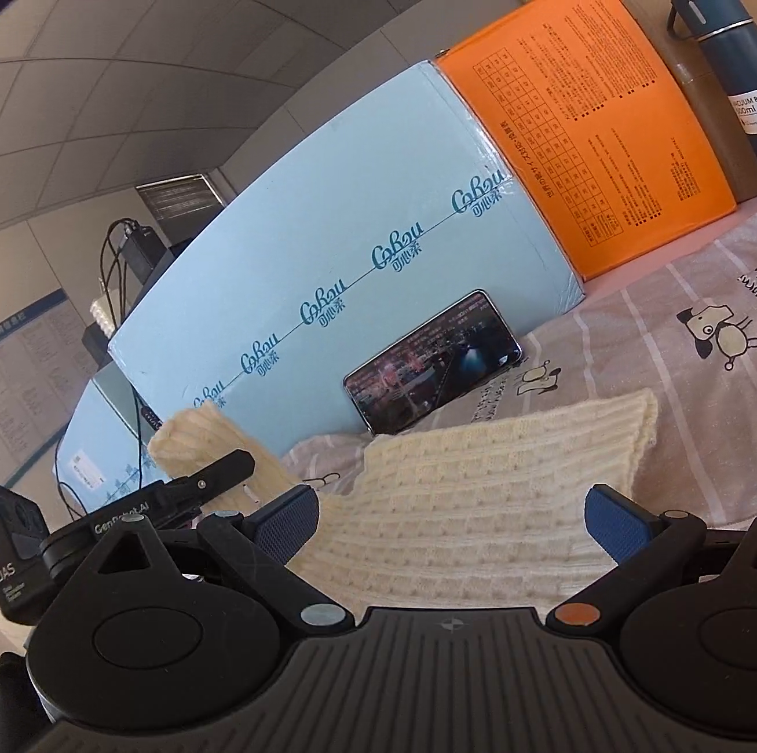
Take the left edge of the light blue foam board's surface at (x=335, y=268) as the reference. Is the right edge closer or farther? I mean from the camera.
Closer.
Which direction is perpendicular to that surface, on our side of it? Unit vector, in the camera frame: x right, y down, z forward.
(-0.12, 0.36, -0.92)
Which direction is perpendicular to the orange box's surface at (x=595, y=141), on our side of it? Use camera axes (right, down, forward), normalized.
(-0.38, 0.53, -0.76)
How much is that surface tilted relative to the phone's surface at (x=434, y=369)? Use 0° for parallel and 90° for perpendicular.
32°.
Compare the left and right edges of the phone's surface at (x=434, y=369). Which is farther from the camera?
The left edge.
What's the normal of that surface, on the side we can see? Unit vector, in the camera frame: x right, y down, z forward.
(-0.37, 0.00, -0.93)
